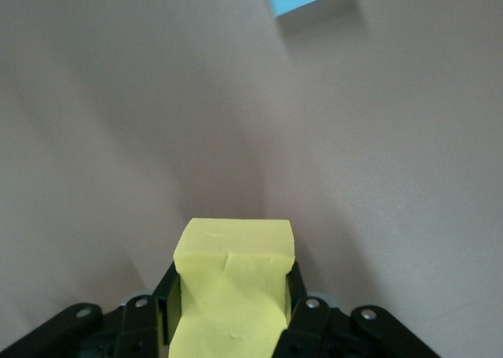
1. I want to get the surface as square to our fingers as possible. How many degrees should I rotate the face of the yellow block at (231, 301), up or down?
turn it up by 4 degrees
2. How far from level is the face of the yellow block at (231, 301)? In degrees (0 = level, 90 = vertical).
7 degrees
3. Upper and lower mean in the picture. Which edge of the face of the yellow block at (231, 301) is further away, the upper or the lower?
the lower edge
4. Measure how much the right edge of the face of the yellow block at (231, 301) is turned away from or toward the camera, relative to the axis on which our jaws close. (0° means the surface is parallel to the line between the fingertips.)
toward the camera by 1 degree
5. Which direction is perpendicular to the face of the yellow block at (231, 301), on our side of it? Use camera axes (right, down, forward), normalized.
[-0.03, 0.17, -0.98]
